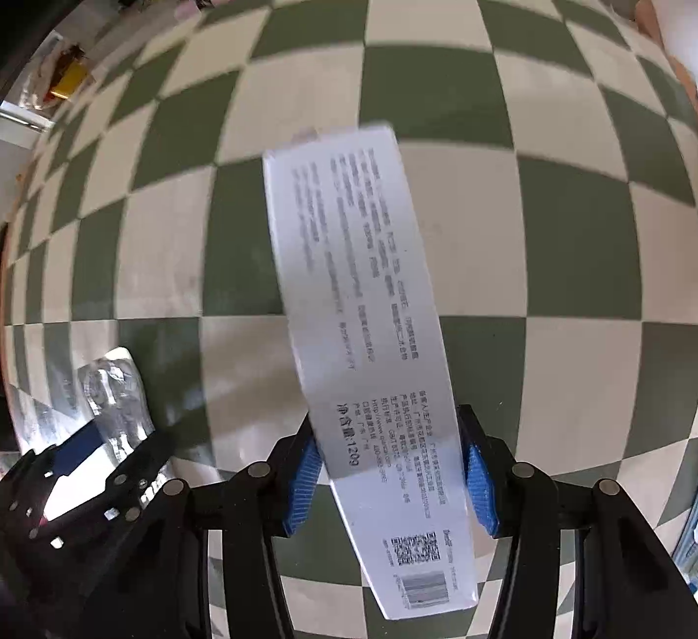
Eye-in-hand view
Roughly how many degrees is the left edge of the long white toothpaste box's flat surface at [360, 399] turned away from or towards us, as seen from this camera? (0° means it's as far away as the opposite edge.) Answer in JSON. {"direction": "away", "degrees": 3}
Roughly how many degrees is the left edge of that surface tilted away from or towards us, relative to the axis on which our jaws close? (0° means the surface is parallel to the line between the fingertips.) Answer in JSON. {"direction": "towards", "degrees": 3}
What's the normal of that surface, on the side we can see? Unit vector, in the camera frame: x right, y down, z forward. [-0.09, 0.00, -1.00]
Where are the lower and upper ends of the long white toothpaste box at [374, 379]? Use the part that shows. [431, 619] and [329, 132]
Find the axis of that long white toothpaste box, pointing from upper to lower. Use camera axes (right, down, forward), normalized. [0.20, 0.98, -0.02]
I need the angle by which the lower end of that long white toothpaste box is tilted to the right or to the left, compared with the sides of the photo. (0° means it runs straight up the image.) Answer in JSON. {"direction": "right", "degrees": 12}
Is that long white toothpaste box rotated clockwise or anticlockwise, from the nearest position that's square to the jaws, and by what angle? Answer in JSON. {"direction": "anticlockwise", "degrees": 11}
